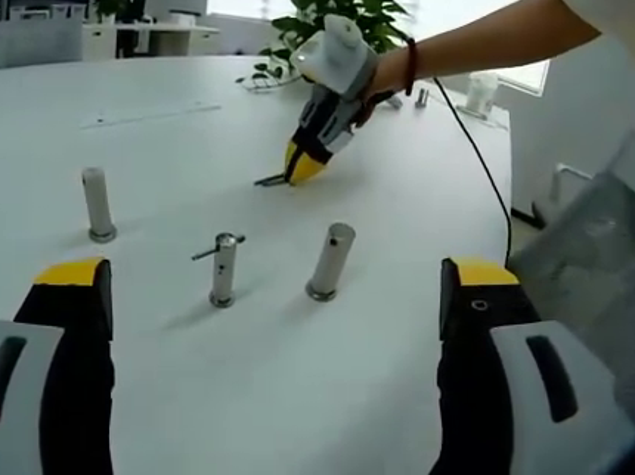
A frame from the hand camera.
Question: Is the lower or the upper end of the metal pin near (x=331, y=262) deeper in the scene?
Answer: Lower.

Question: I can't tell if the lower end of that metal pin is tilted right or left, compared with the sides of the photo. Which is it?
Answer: Left.

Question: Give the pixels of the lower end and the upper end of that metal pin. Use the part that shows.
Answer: (x=317, y=300) and (x=344, y=223)

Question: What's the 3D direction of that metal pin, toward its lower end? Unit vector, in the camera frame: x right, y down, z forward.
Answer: [-0.20, 0.76, 0.62]

